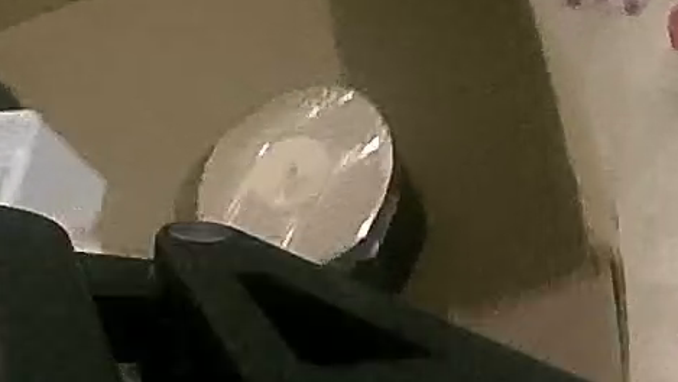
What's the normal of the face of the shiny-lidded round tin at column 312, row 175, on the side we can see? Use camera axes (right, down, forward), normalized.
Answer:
(-0.30, -0.40, -0.86)
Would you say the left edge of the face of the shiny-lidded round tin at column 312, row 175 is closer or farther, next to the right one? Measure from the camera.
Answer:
Farther.
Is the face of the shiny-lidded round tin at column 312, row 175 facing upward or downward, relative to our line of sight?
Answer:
Upward.
